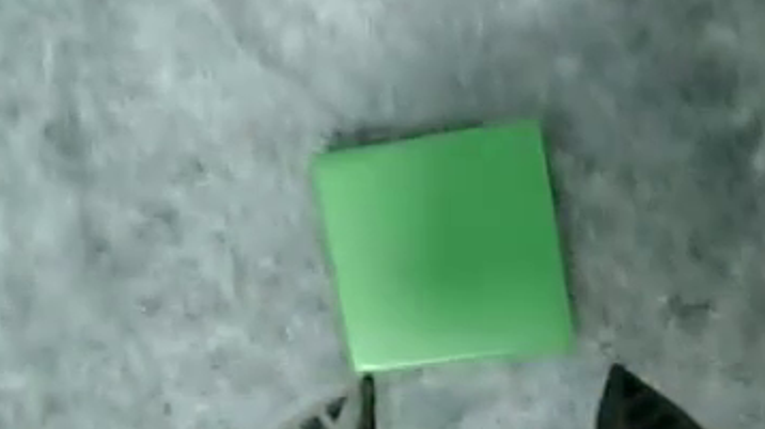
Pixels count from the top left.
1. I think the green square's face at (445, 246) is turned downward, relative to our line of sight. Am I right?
yes
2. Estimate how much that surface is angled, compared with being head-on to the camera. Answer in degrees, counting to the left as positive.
7
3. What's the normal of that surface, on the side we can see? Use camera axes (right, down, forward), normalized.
[-0.18, 0.12, -0.98]
